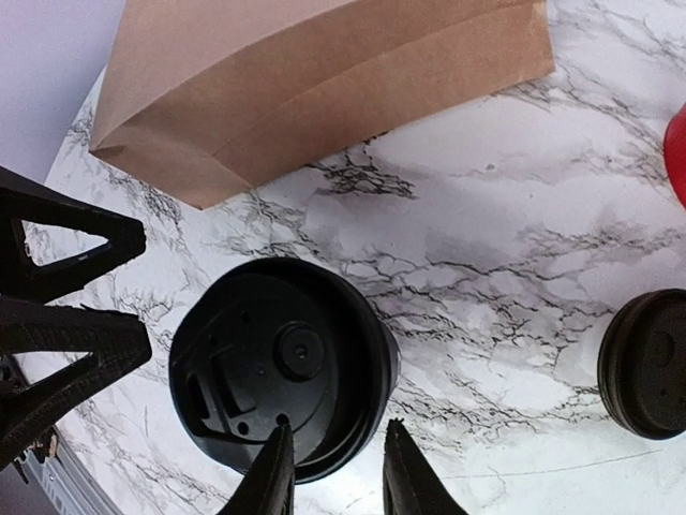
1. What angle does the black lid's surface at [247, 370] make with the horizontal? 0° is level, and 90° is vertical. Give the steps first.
Normal (right, down, forward): (-0.36, -0.20, -0.91)
Up: (-0.32, -0.22, -0.92)
Result: 2 degrees.
